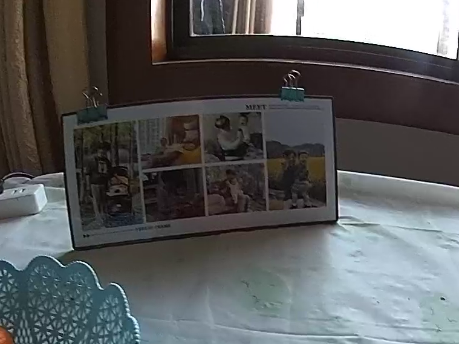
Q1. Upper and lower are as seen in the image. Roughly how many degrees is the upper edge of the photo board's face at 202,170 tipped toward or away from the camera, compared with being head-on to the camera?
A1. 0°

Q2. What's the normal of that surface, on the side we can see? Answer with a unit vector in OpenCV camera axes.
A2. x=0.15, y=0.00, z=-0.99

